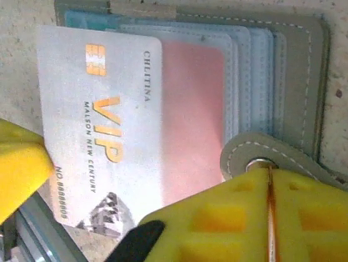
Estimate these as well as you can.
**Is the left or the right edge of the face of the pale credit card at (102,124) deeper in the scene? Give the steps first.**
Normal (right, down, forward): (-0.54, 0.35, -0.77)
Result: The left edge

